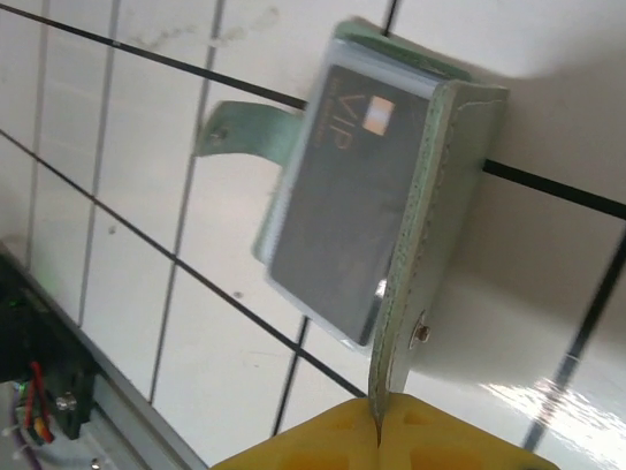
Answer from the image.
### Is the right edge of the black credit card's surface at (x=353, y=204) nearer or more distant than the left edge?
nearer

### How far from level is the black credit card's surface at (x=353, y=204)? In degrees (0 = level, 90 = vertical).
2 deg

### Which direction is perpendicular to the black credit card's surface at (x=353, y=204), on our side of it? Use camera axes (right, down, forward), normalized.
[-0.70, 0.05, -0.71]

